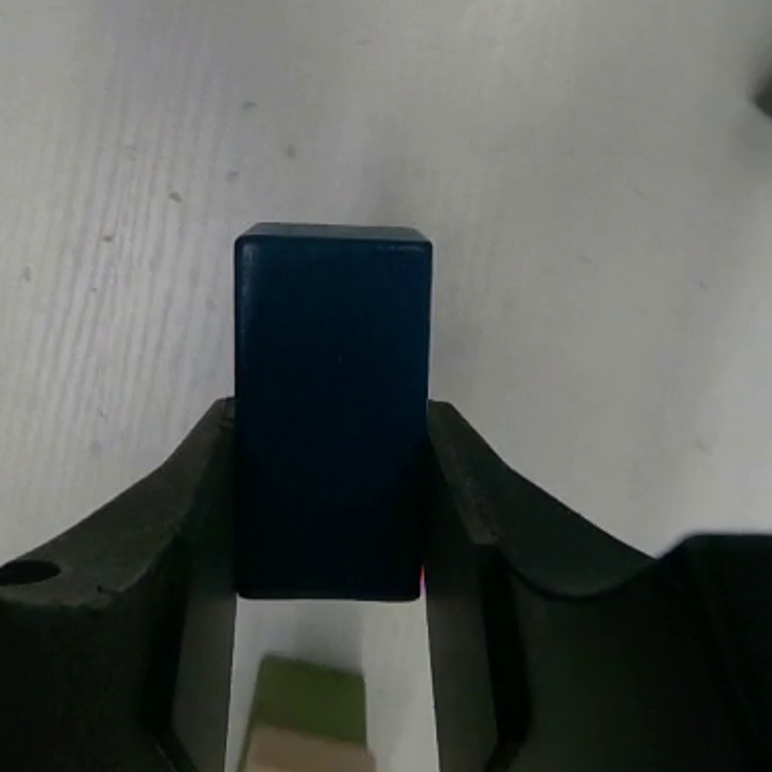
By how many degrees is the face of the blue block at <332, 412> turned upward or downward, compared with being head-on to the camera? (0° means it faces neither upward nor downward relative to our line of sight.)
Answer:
downward by 13 degrees
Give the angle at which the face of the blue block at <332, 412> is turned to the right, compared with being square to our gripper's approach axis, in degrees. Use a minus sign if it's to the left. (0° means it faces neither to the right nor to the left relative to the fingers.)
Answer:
4
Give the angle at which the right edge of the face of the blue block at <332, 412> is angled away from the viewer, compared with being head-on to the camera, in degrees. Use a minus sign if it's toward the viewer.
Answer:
2
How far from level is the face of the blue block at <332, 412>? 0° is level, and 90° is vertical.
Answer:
5 degrees
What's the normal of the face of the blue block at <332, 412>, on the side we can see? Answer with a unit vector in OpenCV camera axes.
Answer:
(0.09, 0.20, -0.98)
